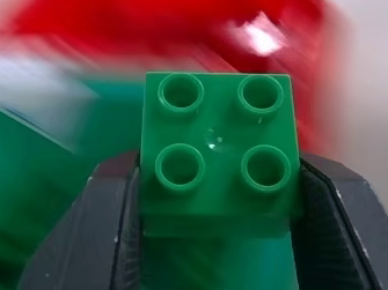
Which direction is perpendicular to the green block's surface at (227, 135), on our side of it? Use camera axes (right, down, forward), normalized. x=-0.07, y=-0.35, z=-0.93
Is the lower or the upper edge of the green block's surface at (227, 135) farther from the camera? upper
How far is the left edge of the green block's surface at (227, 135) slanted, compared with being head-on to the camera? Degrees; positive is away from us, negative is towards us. 0
